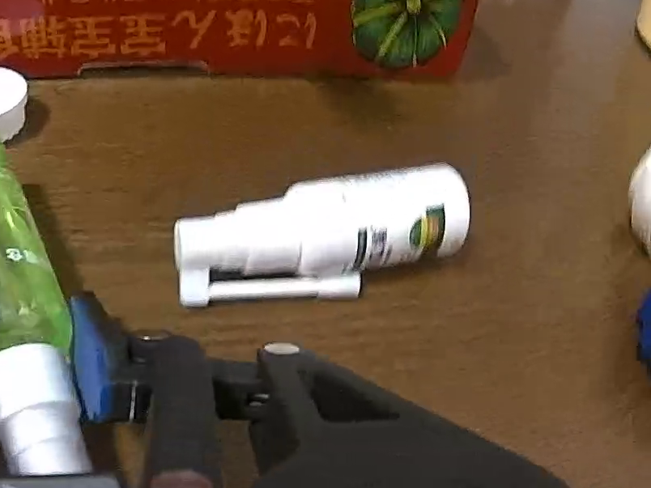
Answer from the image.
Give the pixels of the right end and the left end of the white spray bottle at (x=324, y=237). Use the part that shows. (x=469, y=196) and (x=175, y=273)
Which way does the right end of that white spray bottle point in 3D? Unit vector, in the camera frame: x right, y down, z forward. (0.95, -0.22, 0.24)
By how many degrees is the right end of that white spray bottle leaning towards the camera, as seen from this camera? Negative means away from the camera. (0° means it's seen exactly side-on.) -15
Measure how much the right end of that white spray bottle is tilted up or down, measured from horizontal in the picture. 14° up
